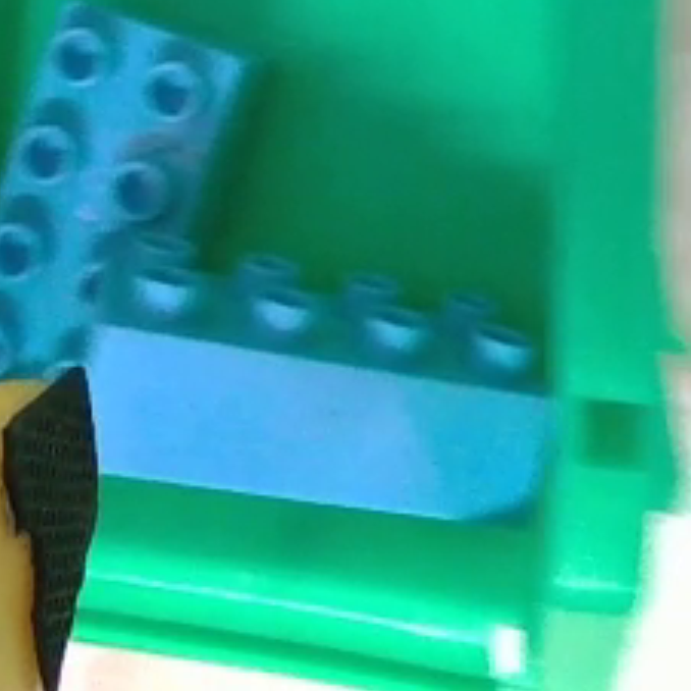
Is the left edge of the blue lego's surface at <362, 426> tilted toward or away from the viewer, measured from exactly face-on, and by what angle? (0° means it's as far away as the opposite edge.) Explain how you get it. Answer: Normal (right, down, forward): x=0.02, y=0.18, z=-0.98
Result: Toward the viewer by 2°.
